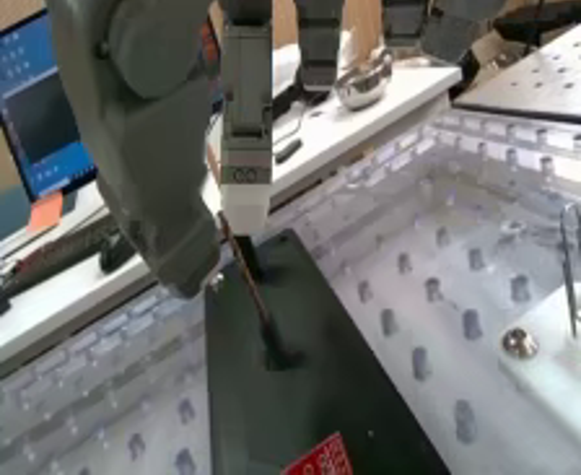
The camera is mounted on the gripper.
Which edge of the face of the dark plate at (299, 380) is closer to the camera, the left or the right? The right edge.
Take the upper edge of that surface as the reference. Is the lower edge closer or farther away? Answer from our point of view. Closer.
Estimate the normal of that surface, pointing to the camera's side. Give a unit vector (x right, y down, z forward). x=-0.36, y=-0.85, z=-0.39
